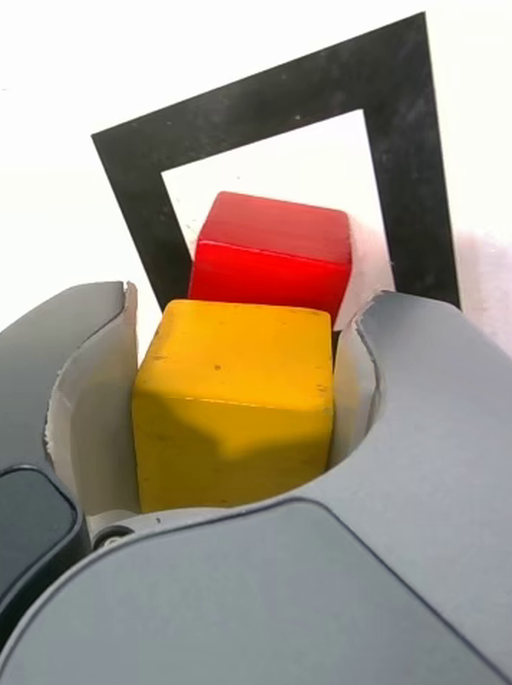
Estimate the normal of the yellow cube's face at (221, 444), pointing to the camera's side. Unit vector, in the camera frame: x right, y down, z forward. [-0.05, 0.49, -0.87]
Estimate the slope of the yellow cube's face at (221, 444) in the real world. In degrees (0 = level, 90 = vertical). 4°.
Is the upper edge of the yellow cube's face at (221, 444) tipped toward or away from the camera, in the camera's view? Toward.
